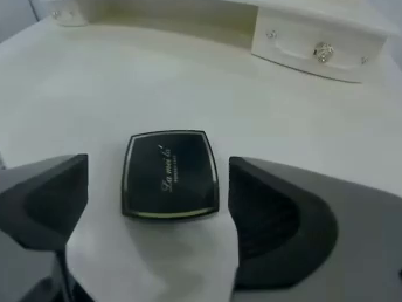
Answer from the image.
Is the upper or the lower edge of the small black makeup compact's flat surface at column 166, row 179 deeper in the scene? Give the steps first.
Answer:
Normal (right, down, forward): (0.06, -0.45, -0.89)
Result: Upper.
